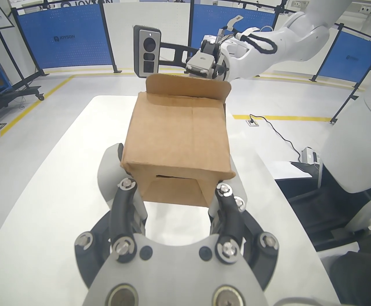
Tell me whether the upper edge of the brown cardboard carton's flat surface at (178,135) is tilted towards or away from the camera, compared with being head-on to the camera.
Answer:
away from the camera
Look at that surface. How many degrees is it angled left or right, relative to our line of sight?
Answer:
right by 6 degrees
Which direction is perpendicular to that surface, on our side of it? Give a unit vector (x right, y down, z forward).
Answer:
[0.13, -0.49, -0.86]
